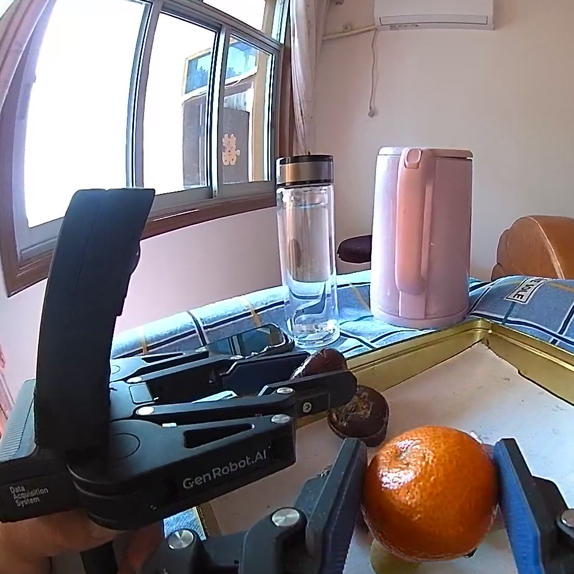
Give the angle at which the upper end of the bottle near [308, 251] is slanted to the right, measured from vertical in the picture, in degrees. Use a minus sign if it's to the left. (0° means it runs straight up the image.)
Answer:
-3
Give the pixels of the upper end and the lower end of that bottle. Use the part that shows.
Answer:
[305, 155] and [316, 348]
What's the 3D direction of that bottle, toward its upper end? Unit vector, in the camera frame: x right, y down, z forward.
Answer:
[-0.11, -0.97, -0.21]
